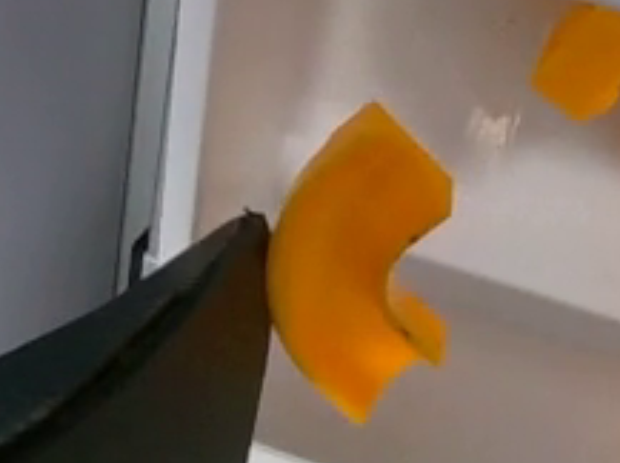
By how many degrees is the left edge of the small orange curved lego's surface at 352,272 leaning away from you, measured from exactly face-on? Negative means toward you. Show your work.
Normal (right, down, forward): [0.13, 0.27, -0.95]
Result: -10
